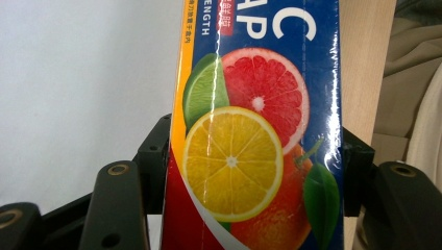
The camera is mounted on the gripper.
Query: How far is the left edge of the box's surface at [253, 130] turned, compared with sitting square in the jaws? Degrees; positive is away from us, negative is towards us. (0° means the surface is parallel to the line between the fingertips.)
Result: 3
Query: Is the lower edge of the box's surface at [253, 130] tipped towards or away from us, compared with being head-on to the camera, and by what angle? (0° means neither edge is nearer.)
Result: 8° towards us
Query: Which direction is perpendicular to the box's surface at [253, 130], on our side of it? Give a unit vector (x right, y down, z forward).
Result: (-0.06, -0.16, -0.98)
